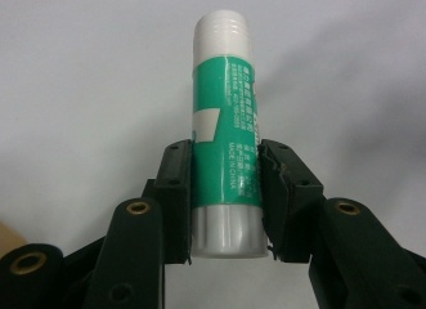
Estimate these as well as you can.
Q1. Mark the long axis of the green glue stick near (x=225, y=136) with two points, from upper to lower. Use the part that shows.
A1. (x=224, y=10) and (x=226, y=257)

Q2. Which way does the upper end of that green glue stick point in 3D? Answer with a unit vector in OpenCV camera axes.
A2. [0.00, -0.95, 0.30]

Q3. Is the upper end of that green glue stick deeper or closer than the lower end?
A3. Deeper.

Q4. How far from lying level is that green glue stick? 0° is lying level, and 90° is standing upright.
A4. 13 degrees.

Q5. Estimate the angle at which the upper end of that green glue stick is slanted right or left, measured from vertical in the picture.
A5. Left by 1 degree.

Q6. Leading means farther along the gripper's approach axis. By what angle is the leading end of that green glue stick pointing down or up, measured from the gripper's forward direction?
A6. Up by 55 degrees.

